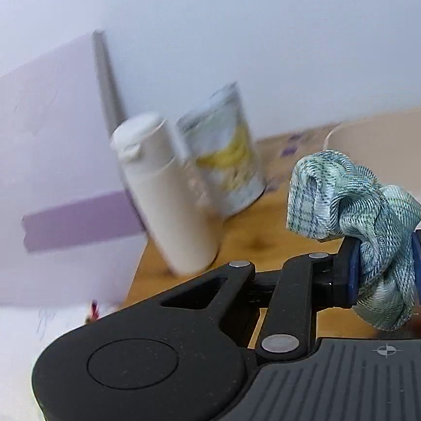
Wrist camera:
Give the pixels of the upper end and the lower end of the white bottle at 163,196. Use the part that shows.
132,117 and 202,271
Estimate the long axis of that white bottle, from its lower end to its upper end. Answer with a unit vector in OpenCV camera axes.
(-0.34, -0.78, -0.53)
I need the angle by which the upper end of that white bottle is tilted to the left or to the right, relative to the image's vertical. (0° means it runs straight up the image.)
left by 25 degrees
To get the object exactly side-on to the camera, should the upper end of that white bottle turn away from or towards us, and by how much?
turn it away from us by 28 degrees
